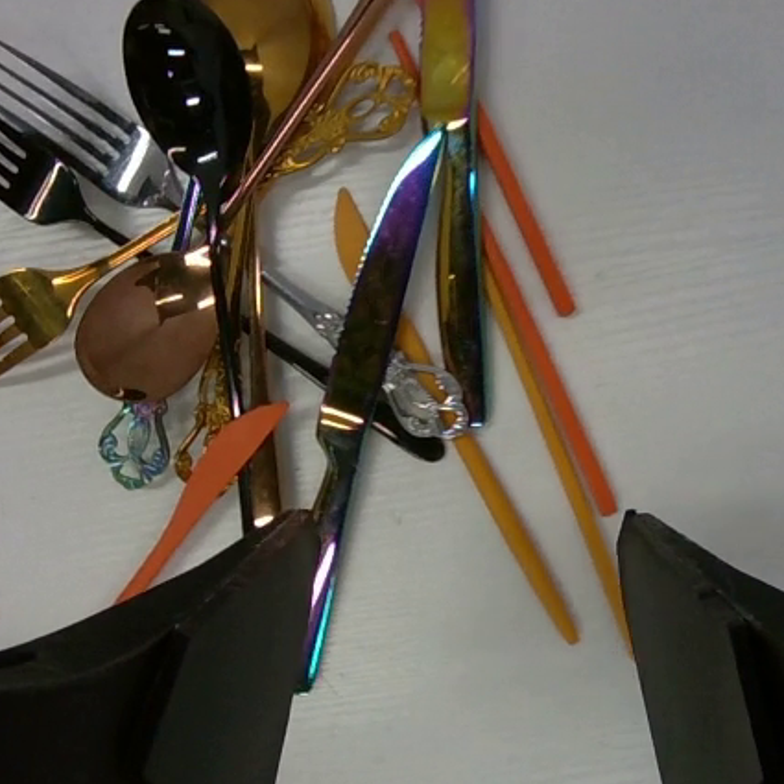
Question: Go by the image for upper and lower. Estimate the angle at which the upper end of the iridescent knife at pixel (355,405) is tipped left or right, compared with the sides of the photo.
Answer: 11° right

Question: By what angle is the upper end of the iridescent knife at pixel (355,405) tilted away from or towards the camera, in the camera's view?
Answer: 13° towards

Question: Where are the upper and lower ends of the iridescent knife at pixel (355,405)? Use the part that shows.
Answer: (413,120) and (299,690)

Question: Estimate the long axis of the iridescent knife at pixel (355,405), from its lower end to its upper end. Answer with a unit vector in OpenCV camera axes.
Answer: [0.20, -0.96, -0.17]

